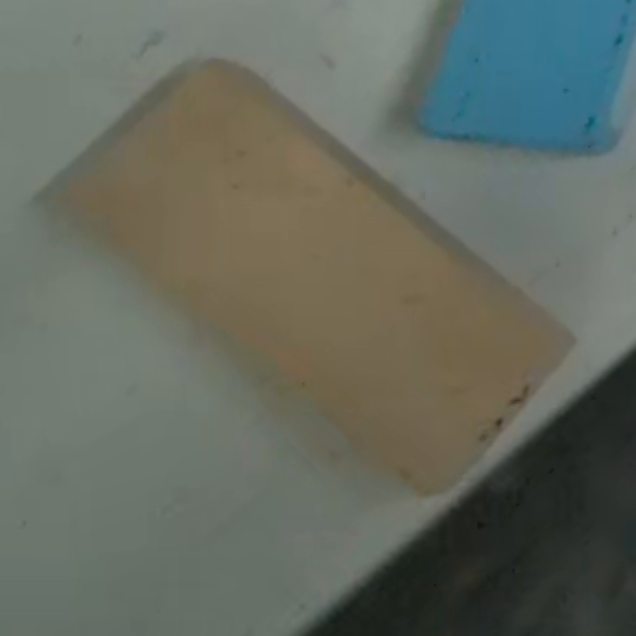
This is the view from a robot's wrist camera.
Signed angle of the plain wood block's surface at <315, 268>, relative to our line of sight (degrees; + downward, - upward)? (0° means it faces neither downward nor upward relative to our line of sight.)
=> -4
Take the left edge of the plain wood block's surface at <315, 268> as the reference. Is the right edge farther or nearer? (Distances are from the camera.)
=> nearer
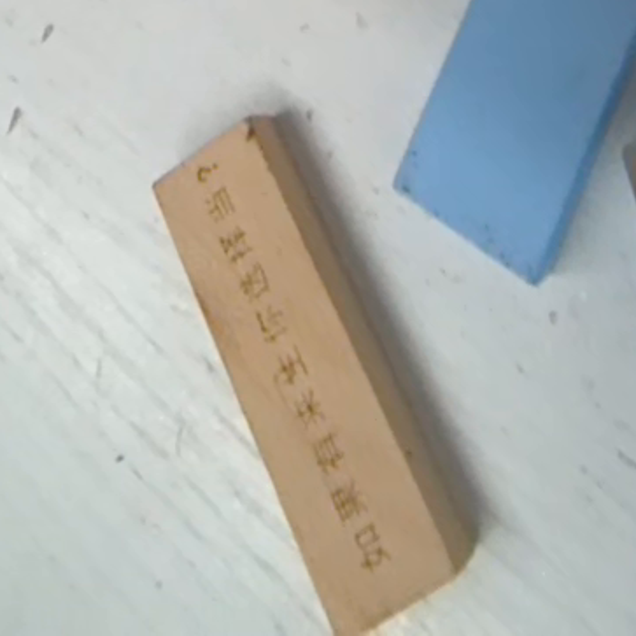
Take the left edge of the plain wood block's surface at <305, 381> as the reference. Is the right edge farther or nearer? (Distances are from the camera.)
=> nearer
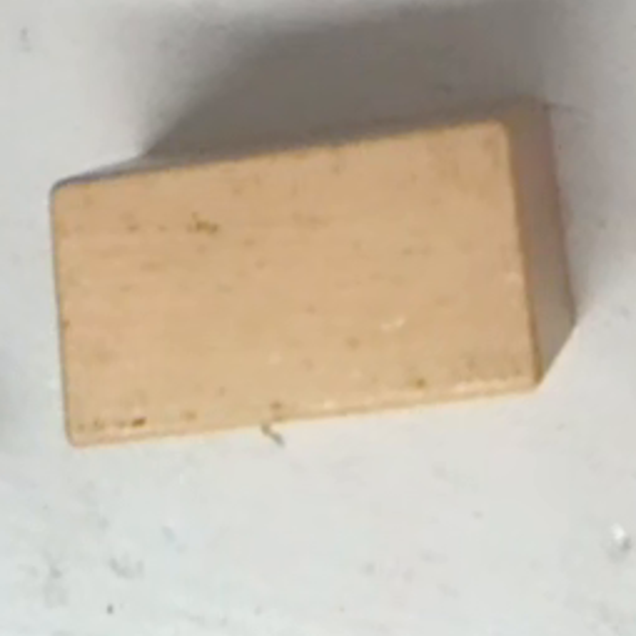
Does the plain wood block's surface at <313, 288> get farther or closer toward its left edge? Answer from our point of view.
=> farther
